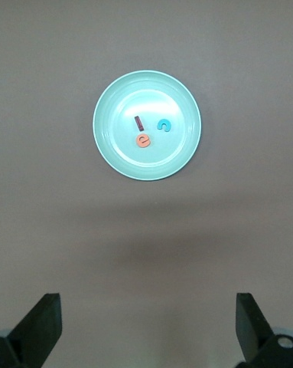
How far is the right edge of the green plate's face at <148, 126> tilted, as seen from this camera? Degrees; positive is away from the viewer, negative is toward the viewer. -3
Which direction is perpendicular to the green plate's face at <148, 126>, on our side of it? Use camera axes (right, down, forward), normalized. (-0.06, 0.15, -0.99)
